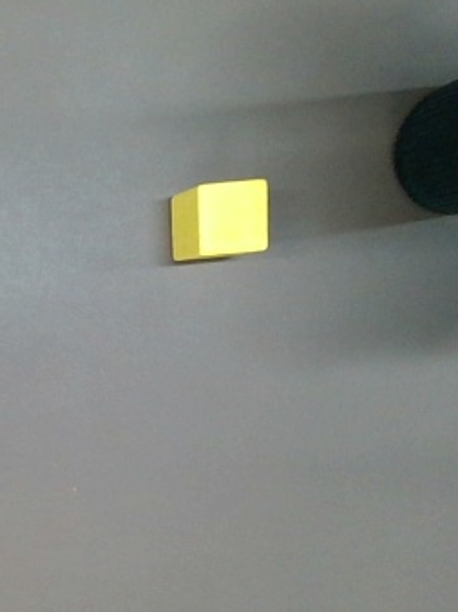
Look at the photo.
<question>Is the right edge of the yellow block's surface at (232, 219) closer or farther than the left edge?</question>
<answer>Farther.</answer>
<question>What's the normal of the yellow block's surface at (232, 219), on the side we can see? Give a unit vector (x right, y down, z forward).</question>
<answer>[0.41, -0.01, -0.91]</answer>
